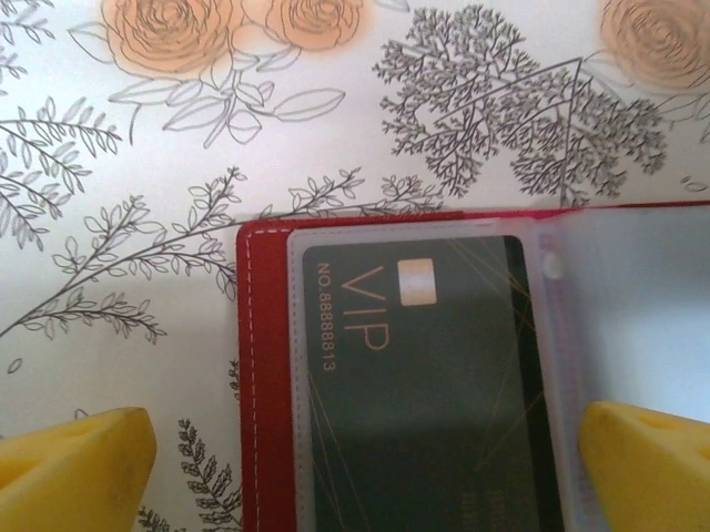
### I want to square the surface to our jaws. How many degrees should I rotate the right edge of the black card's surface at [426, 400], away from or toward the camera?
Turn it 4° toward the camera.

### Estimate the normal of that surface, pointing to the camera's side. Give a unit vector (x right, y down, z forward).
[0.05, -0.18, -0.98]

